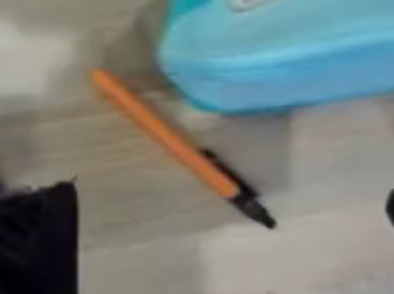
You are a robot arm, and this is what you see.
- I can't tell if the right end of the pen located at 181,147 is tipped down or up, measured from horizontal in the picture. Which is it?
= down
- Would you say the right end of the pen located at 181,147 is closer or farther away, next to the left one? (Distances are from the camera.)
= farther away
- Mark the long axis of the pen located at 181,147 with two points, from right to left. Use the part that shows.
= 276,225 and 91,73
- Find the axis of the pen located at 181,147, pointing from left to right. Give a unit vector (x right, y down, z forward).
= (0.74, 0.62, 0.26)
